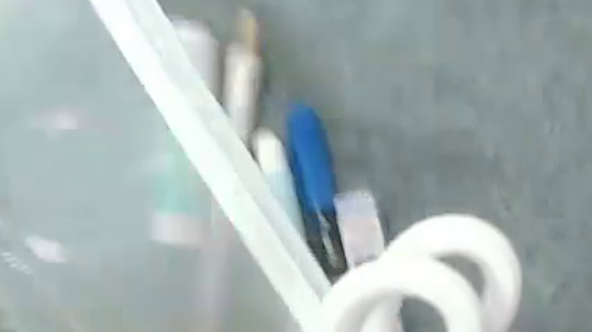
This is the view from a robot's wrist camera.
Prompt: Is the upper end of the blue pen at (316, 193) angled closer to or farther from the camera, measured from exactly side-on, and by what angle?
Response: Farther by 4 deg.

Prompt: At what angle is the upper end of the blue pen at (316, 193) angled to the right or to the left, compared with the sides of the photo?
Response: Left by 11 deg.

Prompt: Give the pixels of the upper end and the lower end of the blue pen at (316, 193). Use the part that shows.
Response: (297, 103) and (333, 278)

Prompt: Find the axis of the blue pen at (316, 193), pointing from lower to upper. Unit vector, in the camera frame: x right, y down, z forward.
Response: x=-0.18, y=-0.98, z=0.11

